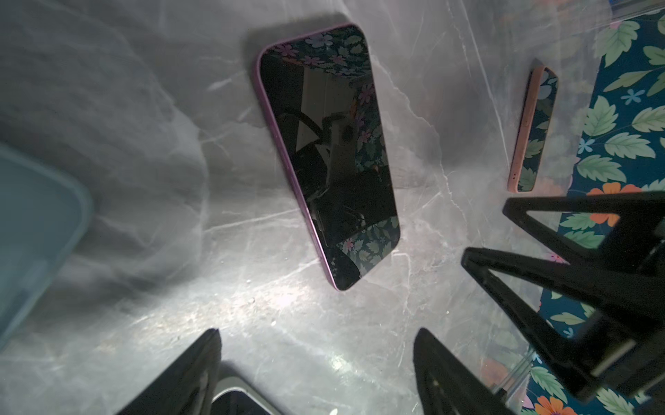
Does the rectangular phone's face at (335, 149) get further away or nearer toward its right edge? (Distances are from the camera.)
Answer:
Further away.
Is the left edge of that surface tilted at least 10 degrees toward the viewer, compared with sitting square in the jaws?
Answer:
Yep.
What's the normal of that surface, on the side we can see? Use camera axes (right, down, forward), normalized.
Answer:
[0.58, 0.20, -0.79]
